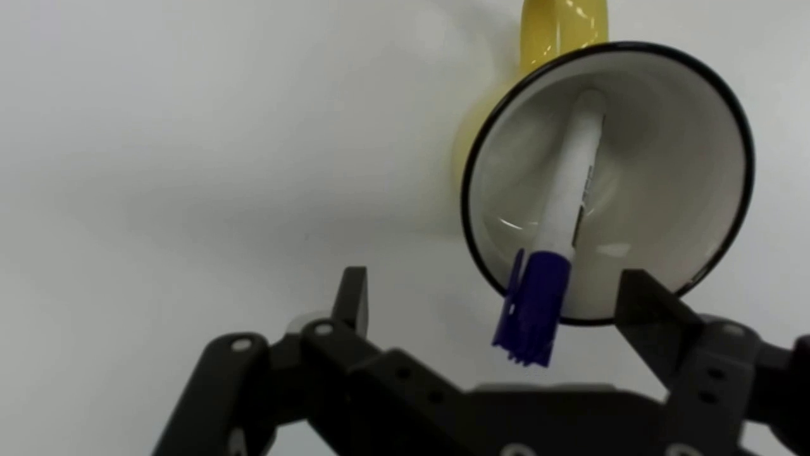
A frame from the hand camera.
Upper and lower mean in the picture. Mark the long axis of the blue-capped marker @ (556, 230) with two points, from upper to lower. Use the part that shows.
(594, 90) and (520, 363)
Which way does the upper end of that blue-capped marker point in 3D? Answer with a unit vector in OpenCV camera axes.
(0.37, -0.80, 0.48)
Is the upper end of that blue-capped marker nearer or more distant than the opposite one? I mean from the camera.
more distant
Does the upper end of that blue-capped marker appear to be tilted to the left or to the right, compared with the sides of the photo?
to the right
